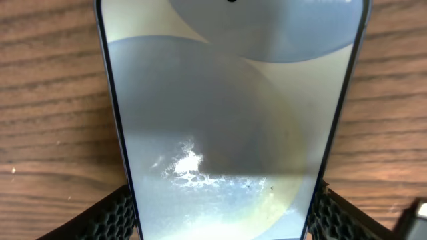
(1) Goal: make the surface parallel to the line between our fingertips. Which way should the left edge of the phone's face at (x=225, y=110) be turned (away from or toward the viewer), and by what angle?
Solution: turn it toward the viewer by 1 degree
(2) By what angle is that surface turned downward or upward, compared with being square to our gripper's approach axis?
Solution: up by 3 degrees
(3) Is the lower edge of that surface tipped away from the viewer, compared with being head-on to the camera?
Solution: yes
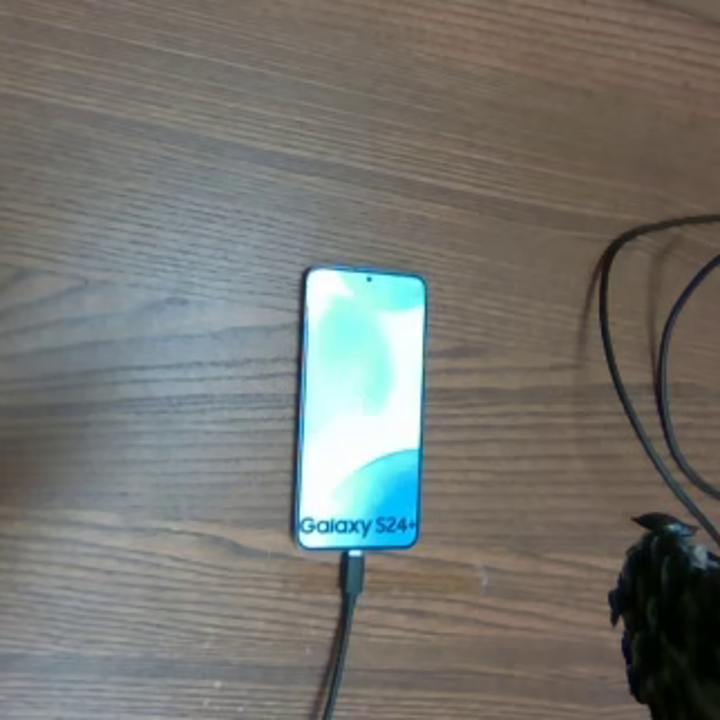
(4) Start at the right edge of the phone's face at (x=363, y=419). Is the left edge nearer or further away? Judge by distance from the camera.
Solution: nearer
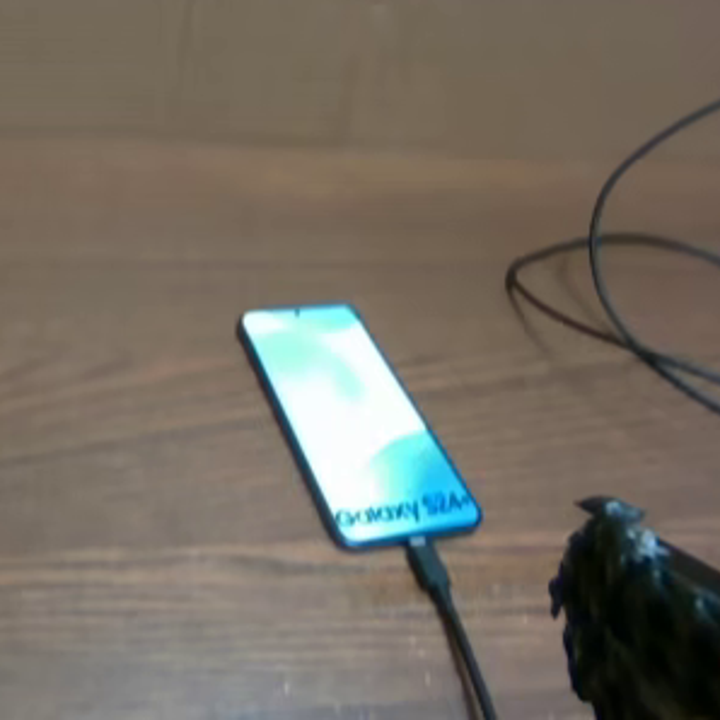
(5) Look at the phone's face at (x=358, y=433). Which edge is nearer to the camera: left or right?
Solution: left
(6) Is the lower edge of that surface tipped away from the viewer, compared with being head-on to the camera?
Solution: no
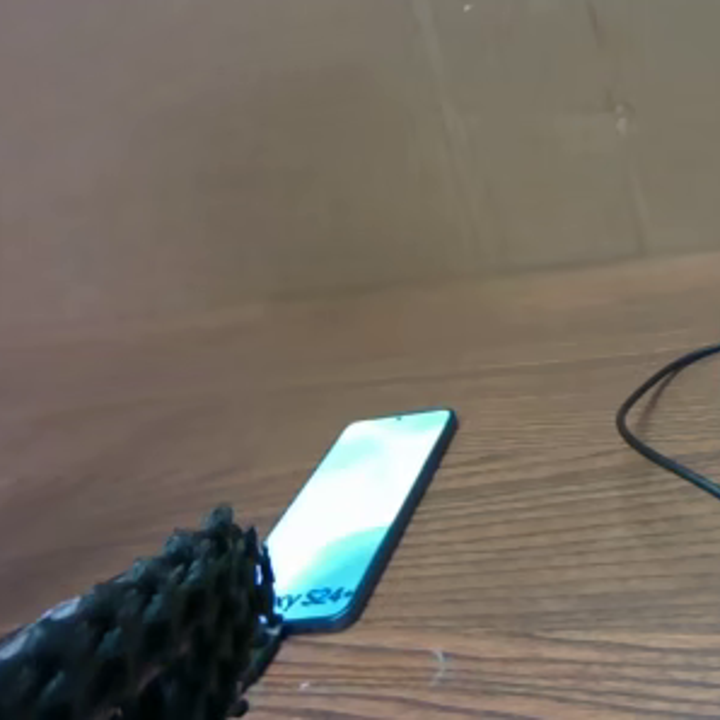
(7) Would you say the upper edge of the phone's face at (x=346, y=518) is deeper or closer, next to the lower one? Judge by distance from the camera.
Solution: deeper
